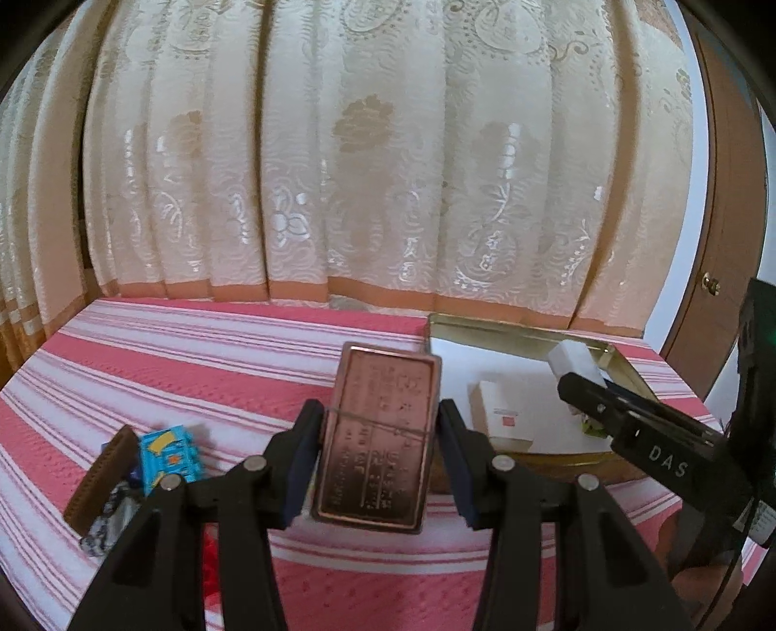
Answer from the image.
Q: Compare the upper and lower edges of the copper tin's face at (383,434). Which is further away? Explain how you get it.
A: Normal (right, down, forward): (0.08, -0.54, -0.84)
Result: The upper edge.
